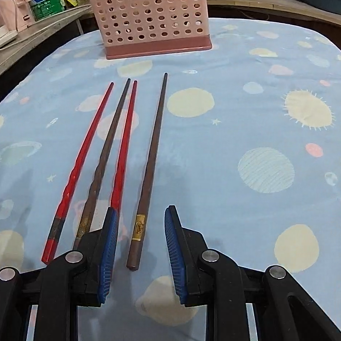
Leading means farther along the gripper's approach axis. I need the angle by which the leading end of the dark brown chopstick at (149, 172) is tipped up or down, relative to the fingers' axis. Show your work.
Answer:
Ends: upper (166, 73); lower (131, 270)
Axis, lower to upper (right, down, forward): (0.08, -0.79, 0.61)
Fingers: (-0.13, -0.30, 0.94)
Result: Up by 36 degrees
